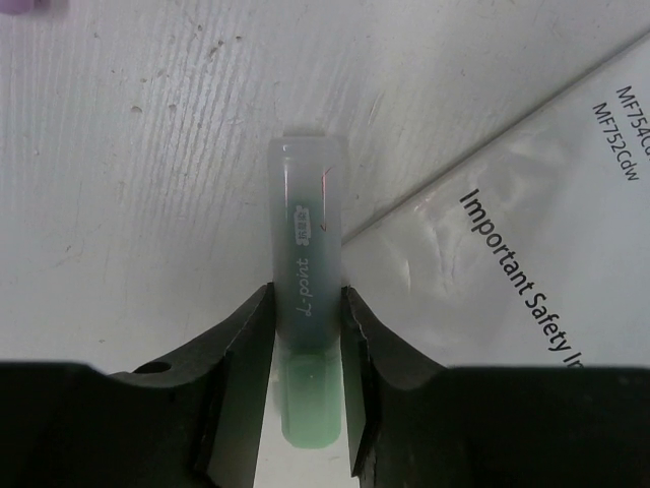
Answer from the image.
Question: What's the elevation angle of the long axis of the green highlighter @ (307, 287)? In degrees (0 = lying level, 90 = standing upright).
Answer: 12 deg.

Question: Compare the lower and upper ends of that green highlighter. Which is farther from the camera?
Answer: The lower end.

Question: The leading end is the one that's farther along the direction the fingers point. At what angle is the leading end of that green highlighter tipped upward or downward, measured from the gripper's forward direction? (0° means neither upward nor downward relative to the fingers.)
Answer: Upward by 47 deg.

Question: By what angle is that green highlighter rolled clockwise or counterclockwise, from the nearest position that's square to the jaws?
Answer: Counterclockwise by 1 deg.

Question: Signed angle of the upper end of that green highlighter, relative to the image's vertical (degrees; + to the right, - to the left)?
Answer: 0

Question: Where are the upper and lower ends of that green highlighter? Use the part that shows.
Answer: (306, 137) and (308, 448)

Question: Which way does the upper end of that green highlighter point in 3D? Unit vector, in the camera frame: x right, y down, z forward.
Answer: (0.00, -0.99, -0.13)

